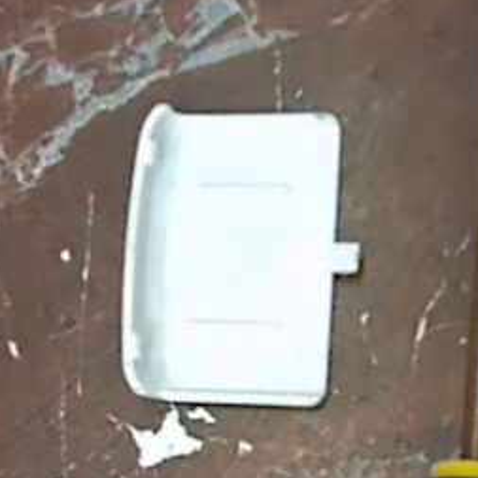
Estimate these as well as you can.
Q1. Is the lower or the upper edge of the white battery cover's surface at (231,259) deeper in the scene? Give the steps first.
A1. Normal (right, down, forward): x=-0.13, y=-0.27, z=-0.95
Result: upper

